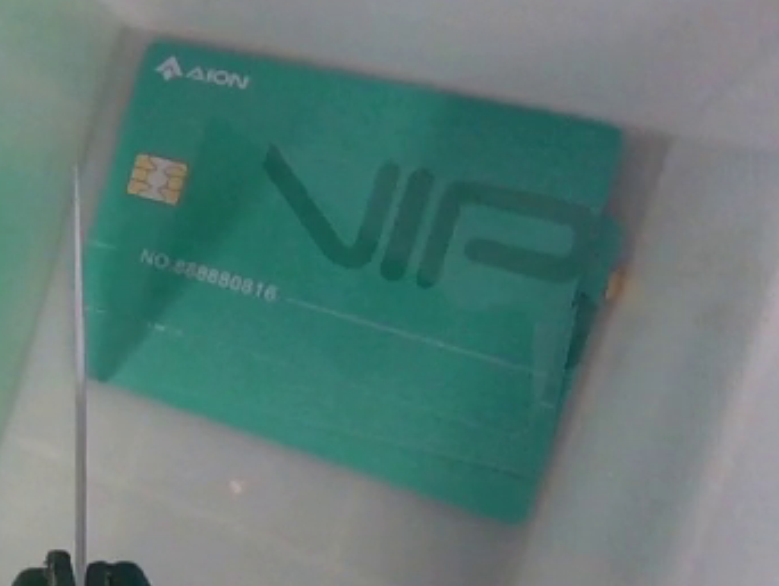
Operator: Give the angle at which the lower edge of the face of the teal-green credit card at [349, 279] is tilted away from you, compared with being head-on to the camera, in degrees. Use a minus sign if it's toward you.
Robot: -5
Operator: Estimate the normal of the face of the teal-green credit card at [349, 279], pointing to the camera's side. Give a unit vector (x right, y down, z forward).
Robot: (-0.05, -0.07, -1.00)
